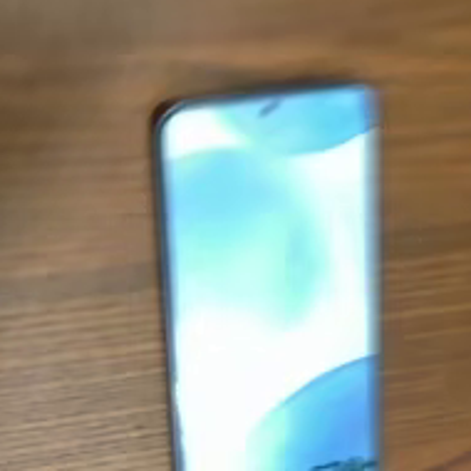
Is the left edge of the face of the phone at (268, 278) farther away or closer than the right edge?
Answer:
closer
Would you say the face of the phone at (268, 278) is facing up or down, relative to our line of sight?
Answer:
down
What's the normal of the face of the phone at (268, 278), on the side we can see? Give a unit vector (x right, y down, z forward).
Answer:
[0.33, 0.40, -0.85]
